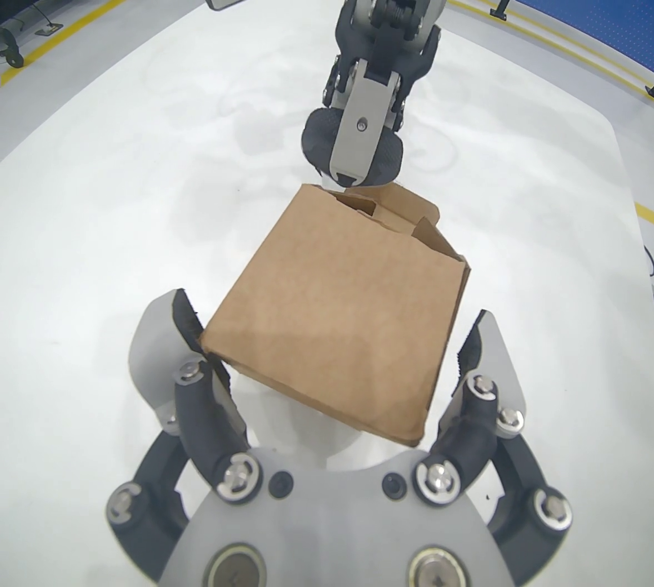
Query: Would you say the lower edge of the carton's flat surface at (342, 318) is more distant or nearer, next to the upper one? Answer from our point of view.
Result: nearer
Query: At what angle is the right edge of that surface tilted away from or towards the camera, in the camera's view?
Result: 12° away from the camera
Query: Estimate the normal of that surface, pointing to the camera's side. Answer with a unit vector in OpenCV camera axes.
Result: (0.14, -0.41, -0.90)
